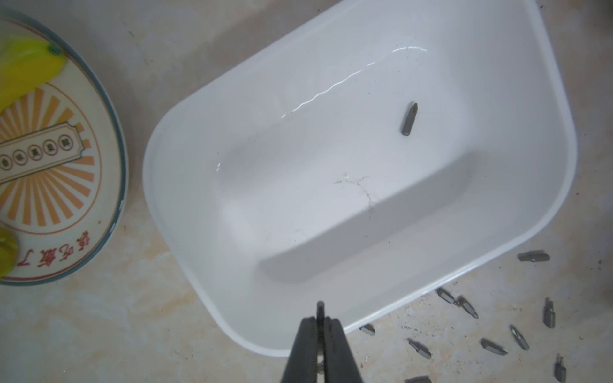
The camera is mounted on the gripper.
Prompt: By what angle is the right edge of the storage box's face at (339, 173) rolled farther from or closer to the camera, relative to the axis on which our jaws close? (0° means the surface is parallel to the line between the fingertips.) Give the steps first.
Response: Normal (right, down, forward): [-0.02, 0.12, -0.99]
Line between the fingertips: [1.00, 0.00, -0.02]
Result: 0°

